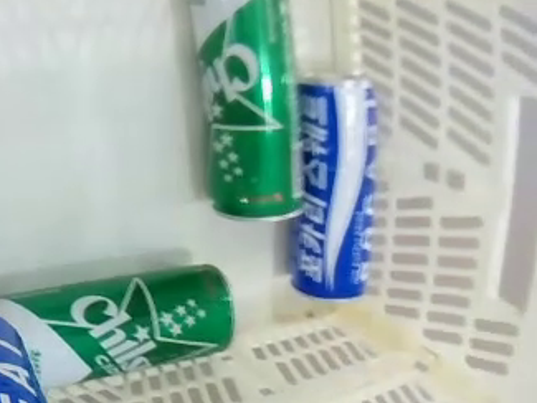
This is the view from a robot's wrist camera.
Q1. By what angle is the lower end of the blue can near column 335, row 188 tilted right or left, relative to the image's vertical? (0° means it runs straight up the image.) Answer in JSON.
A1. {"direction": "left", "degrees": 3}

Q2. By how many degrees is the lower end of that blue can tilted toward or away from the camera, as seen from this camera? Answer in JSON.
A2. {"direction": "away", "degrees": 14}

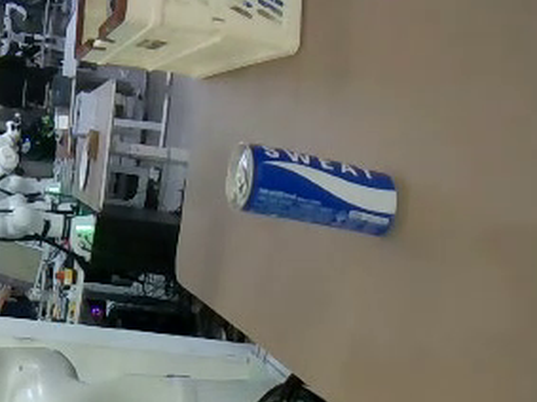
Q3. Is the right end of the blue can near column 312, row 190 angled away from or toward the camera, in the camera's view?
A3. Away.

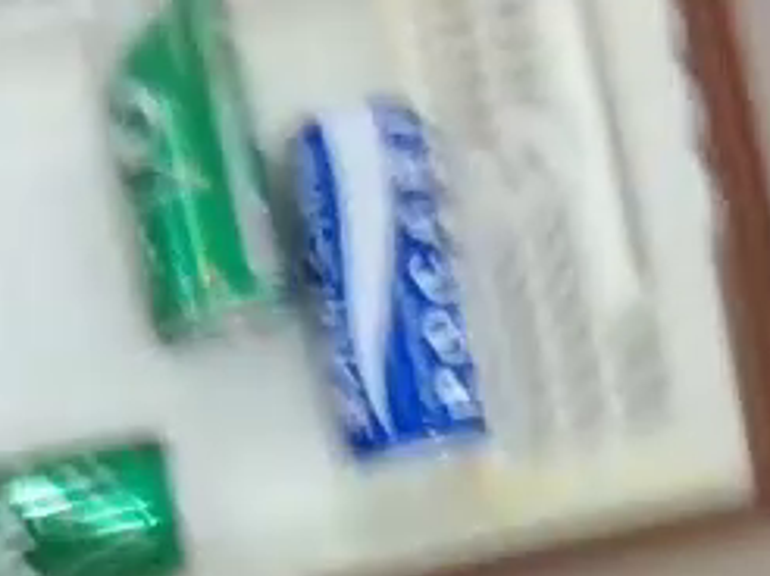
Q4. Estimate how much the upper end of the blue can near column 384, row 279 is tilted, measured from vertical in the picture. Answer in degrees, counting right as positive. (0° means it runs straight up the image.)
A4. -12

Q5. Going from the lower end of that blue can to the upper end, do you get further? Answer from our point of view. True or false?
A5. True.

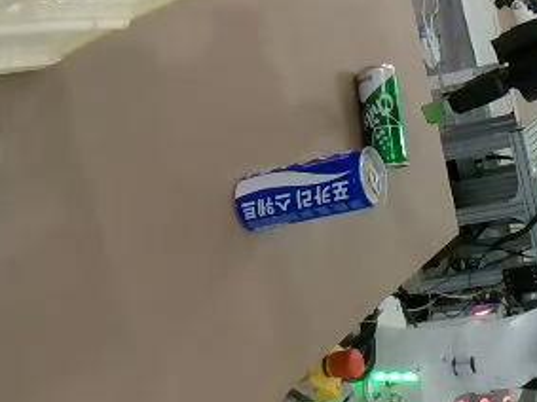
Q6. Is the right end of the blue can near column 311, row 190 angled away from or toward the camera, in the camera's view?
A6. Toward.

